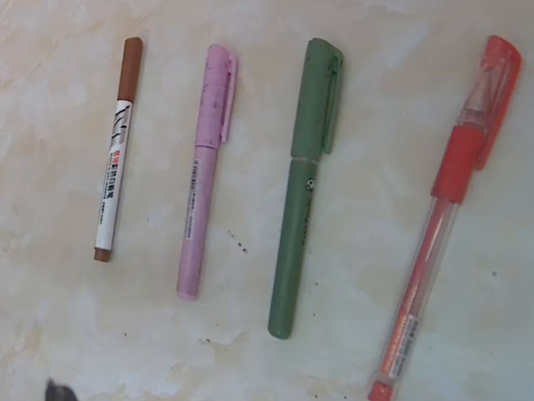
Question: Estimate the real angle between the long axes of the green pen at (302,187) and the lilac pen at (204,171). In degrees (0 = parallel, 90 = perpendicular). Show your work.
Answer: Ends: upper (329,39); lower (275,337)
Axis, lower to upper (right, down, forward): [0.21, -0.98, 0.08]
Other ends: upper (225,46); lower (183,298)
Other axis, lower to upper: [0.17, -0.98, 0.10]
Result: 2°.

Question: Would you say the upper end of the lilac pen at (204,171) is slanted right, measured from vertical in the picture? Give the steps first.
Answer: Ends: upper (225,46); lower (183,298)
Result: Yes.

